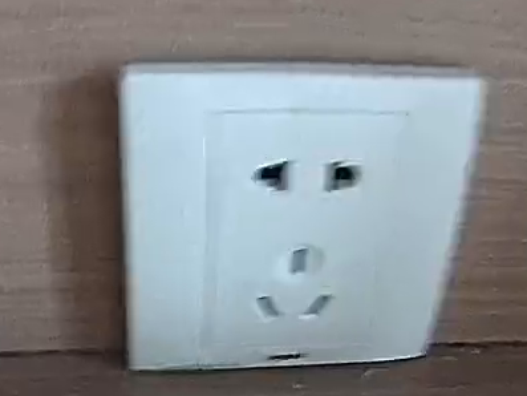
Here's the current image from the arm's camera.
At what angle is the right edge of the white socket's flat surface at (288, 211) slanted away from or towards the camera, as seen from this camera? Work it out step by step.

Normal (right, down, forward): x=0.17, y=0.48, z=-0.86
Result: 13° away

